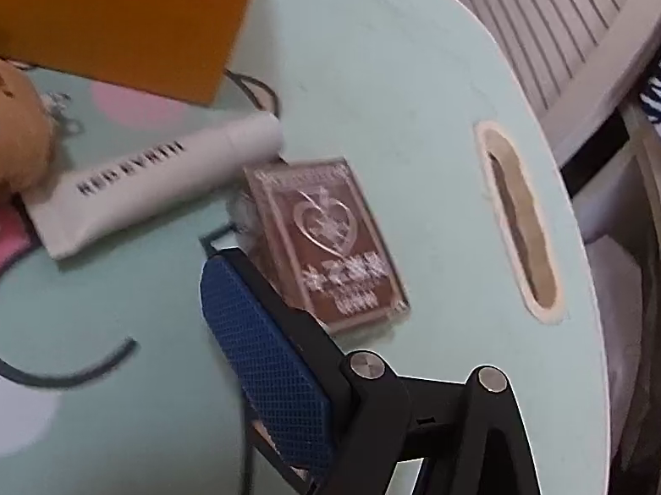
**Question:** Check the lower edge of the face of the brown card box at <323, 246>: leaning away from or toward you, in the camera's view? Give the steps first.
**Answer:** Normal (right, down, forward): [0.46, -0.50, -0.74]
Result: toward me

